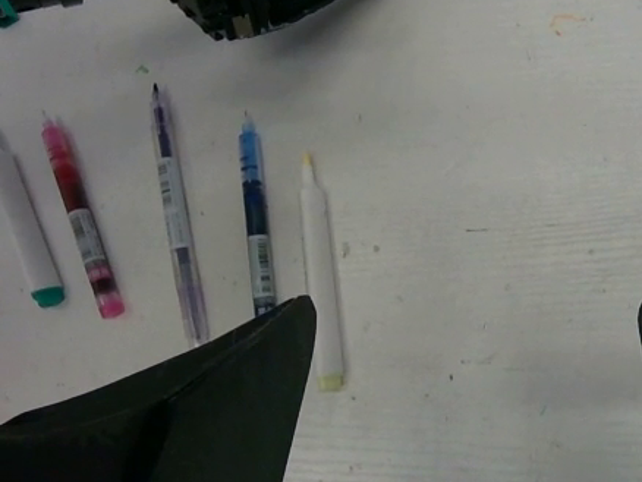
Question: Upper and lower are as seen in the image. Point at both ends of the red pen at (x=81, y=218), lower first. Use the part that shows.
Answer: (x=114, y=317) and (x=47, y=114)

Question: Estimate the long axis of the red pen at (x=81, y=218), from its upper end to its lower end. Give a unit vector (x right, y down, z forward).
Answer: x=0.38, y=0.86, z=-0.34

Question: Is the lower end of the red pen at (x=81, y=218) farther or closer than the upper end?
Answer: Closer.

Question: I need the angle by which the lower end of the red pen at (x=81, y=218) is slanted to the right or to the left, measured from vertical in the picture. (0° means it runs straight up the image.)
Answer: Right by 18°.

